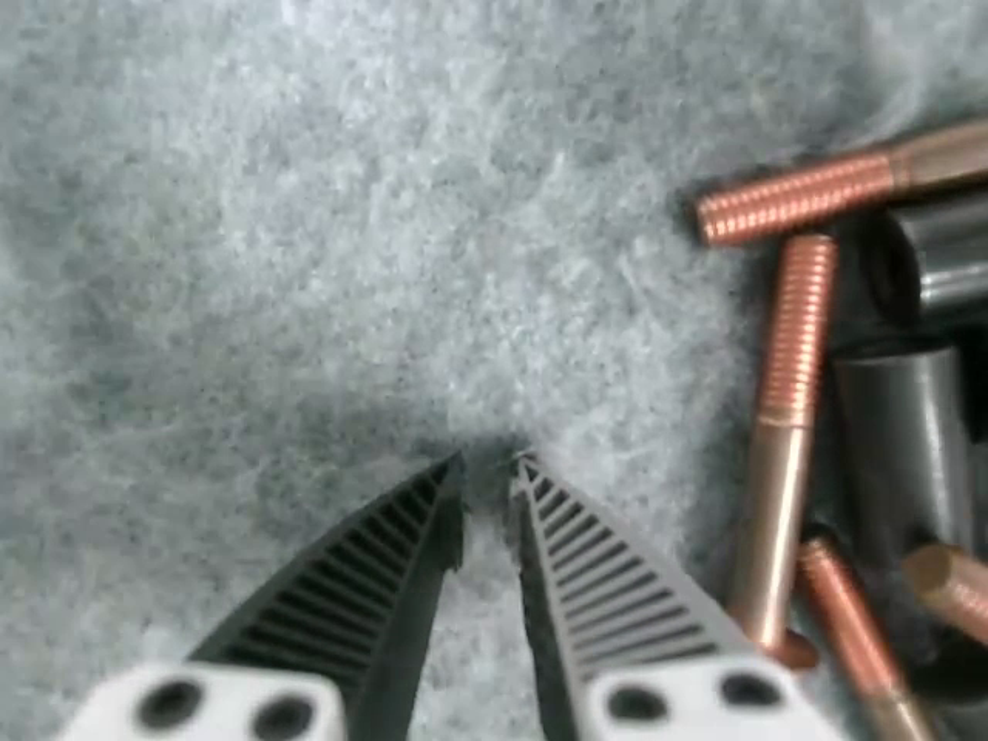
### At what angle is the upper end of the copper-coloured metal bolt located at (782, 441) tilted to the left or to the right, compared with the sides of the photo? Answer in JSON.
{"direction": "right", "degrees": 8}

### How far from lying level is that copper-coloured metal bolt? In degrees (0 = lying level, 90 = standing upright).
4°.

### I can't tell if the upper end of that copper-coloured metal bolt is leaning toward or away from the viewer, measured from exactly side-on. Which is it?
Toward.

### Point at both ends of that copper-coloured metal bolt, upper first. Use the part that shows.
(810, 235) and (754, 653)

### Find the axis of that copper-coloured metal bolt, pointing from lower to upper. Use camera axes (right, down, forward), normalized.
[0.10, -0.99, -0.09]

